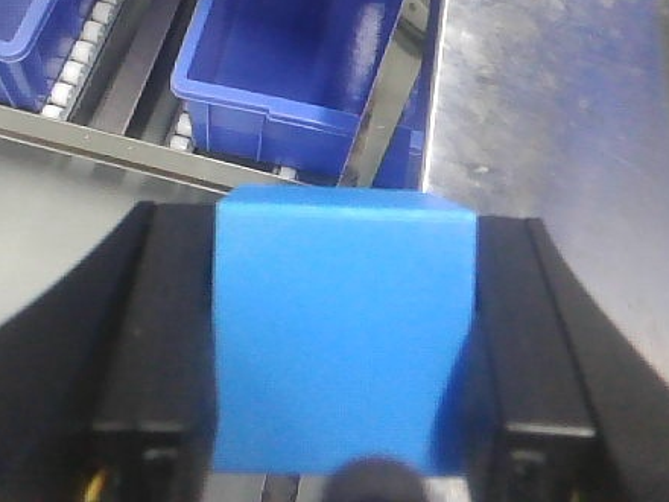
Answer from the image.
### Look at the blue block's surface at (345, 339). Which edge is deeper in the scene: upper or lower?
The lower edge.

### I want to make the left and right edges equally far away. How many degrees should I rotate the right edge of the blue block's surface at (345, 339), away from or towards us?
Turn it 5 degrees towards us.

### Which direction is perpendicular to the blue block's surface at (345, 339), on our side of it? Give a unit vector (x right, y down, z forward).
[0.07, 0.28, -0.96]

